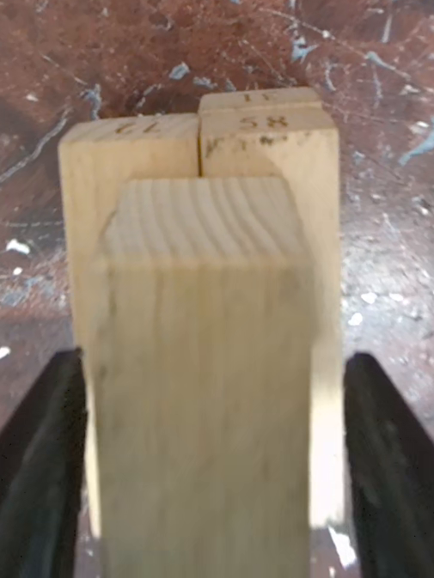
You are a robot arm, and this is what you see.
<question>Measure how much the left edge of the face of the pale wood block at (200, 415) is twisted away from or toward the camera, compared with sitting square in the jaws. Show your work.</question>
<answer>Normal (right, down, forward): x=0.02, y=0.48, z=-0.88
Line between the fingertips: x=1.00, y=-0.01, z=0.00
Result: 1 degree toward</answer>
